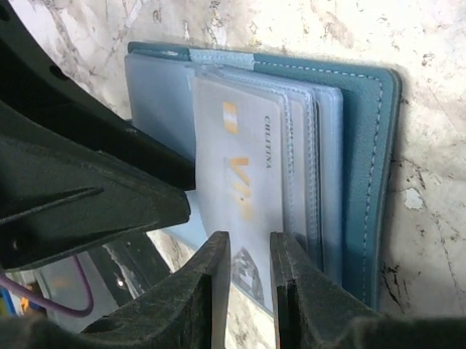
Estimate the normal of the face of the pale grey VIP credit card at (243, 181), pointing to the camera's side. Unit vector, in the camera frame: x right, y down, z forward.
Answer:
[-0.81, 0.27, -0.52]
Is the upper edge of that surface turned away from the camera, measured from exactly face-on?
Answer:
No.
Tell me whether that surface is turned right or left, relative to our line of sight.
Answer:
Left.
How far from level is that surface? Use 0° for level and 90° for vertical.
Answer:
3 deg.
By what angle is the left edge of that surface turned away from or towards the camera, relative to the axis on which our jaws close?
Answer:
Away from the camera by 50 deg.
